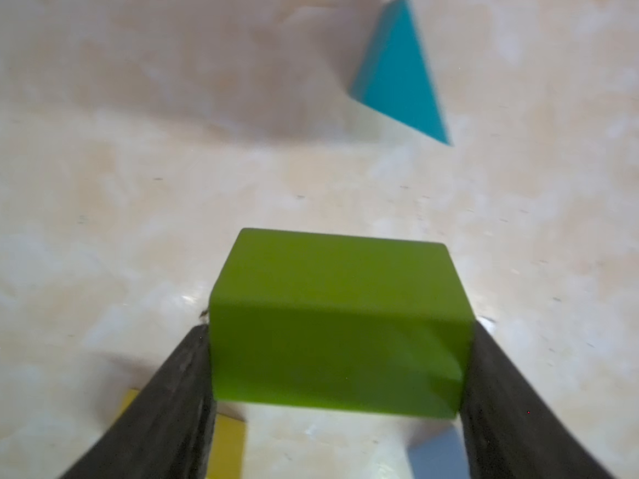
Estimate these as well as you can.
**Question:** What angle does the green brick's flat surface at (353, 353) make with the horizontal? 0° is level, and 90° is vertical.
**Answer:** 8 degrees

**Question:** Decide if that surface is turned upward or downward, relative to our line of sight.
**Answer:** down

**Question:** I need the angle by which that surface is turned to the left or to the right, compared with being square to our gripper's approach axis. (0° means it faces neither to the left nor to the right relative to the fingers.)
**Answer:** 0 degrees

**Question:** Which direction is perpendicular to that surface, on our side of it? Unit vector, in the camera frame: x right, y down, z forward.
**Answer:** x=-0.02, y=0.48, z=-0.88

